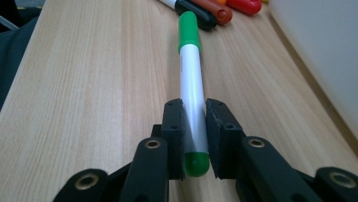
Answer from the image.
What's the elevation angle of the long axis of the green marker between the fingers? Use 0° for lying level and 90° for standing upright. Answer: 0 degrees.
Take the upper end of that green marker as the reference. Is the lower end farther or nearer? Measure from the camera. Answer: Nearer.
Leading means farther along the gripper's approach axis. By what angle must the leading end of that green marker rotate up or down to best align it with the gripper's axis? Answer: Turn it down by 40 degrees.
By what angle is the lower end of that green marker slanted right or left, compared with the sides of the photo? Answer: Right by 4 degrees.
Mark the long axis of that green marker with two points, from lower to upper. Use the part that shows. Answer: column 197, row 176 and column 186, row 12
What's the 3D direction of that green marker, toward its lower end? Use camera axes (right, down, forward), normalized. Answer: [0.02, 0.85, -0.53]
